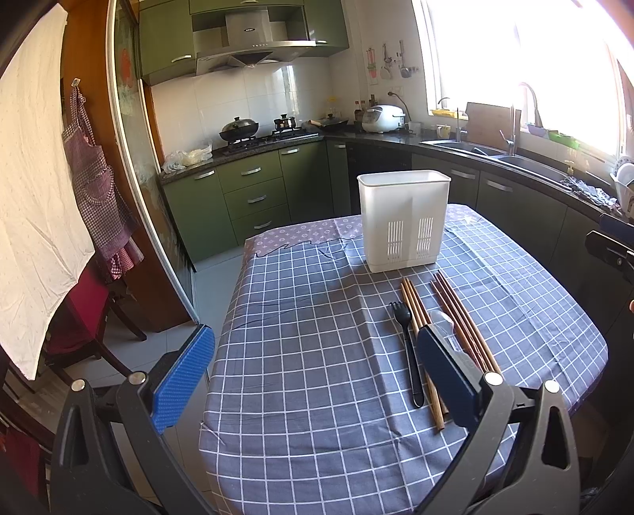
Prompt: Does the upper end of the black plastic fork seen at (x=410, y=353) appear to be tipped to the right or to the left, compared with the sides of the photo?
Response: to the left

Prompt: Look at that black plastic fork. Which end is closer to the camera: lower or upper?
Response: the lower end

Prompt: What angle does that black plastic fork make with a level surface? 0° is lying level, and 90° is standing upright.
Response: 3°

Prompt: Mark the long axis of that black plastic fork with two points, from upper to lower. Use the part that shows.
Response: (x=399, y=300) and (x=419, y=407)

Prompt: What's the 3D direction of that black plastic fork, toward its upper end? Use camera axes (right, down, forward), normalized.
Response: [0.05, -0.61, 0.79]

